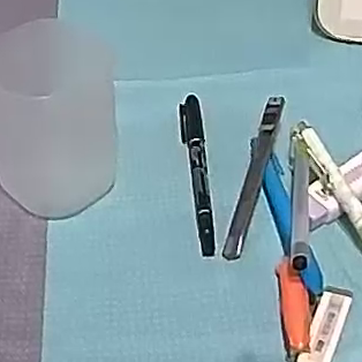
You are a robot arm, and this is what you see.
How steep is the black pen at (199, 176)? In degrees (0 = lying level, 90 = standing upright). 1°.
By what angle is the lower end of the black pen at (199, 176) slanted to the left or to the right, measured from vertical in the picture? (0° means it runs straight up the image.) 8° right.
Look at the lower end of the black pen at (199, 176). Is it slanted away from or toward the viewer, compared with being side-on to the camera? Toward.
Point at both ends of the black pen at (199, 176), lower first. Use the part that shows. (211, 257) and (187, 94)
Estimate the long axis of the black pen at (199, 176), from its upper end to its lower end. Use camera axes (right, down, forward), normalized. (0.09, 0.72, -0.68)
